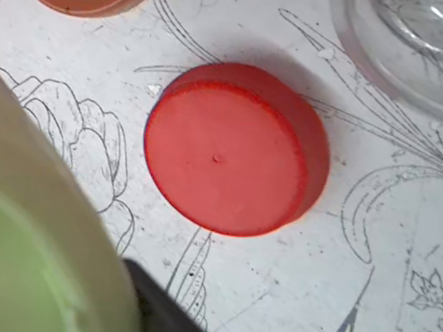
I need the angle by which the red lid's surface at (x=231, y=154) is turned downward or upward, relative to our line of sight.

14° downward.

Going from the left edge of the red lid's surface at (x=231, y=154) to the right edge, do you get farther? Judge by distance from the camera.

No.

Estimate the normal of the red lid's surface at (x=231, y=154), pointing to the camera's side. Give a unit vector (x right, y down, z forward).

x=-0.20, y=0.25, z=-0.95

